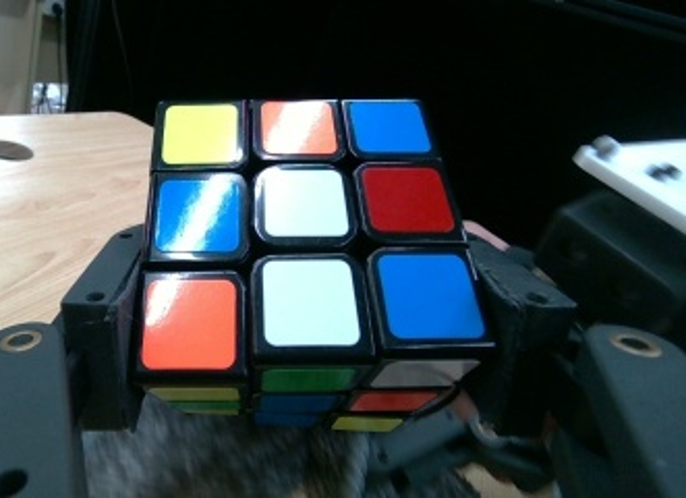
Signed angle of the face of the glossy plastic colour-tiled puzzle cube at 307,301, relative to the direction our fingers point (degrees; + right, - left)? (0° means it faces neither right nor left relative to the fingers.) -3
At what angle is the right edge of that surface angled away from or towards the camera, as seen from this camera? Away by 5°
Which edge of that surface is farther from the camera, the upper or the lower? Upper
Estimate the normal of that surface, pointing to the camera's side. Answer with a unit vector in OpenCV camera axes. (0.15, -0.45, -0.88)
